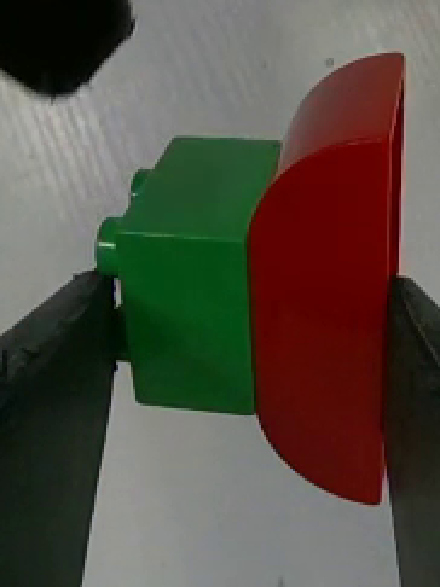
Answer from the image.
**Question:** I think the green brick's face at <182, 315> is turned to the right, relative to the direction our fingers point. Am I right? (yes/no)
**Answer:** No

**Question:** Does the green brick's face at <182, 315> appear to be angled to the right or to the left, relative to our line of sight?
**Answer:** Left

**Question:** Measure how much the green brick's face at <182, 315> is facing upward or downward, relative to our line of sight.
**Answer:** 36° down

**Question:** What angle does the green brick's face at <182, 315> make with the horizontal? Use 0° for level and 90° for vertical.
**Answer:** 29°

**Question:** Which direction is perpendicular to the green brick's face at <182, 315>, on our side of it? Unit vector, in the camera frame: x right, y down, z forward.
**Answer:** [-0.23, 0.56, -0.80]

